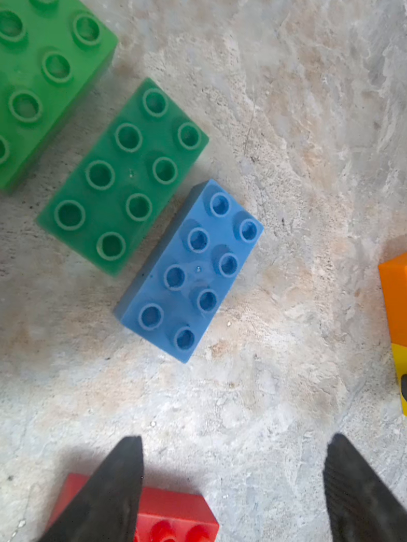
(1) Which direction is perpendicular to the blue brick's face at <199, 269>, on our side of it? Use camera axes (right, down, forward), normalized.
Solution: (0.37, 0.06, -0.93)
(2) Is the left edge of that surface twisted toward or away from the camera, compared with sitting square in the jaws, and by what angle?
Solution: toward the camera by 27°
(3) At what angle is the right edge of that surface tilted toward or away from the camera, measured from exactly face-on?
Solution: away from the camera by 21°
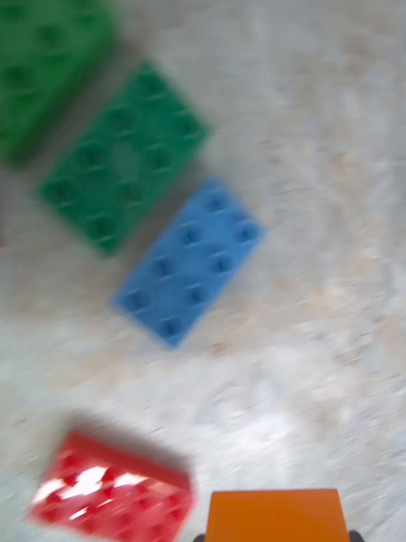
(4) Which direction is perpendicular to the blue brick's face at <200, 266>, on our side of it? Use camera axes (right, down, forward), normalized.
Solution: (0.21, -0.02, -0.98)
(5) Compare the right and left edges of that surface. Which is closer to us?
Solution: the left edge
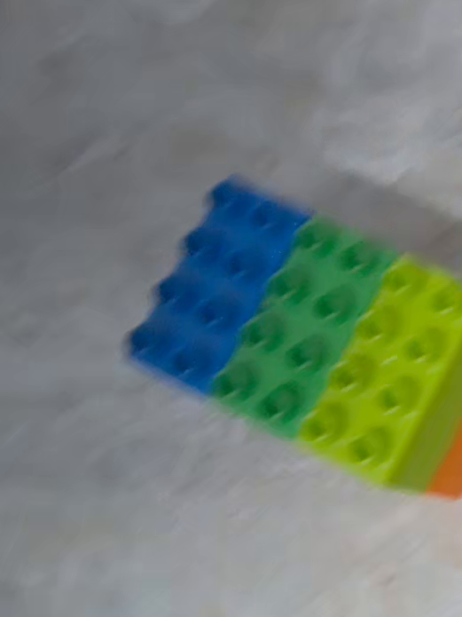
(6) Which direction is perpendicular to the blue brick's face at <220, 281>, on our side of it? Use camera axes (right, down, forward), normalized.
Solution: (-0.72, -0.32, -0.62)
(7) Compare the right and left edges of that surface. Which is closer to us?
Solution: the right edge
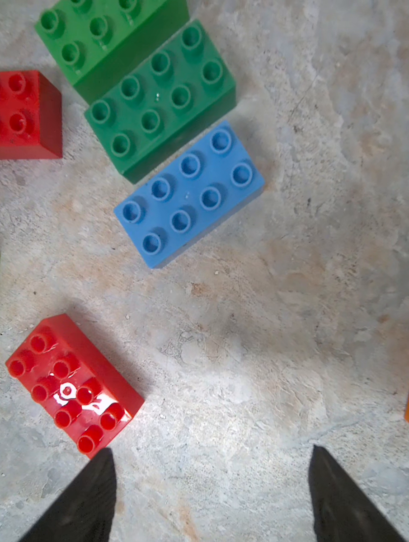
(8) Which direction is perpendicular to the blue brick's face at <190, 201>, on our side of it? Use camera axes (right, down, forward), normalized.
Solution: (-0.13, -0.01, -0.99)
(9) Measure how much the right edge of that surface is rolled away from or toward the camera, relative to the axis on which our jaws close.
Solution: toward the camera by 6°
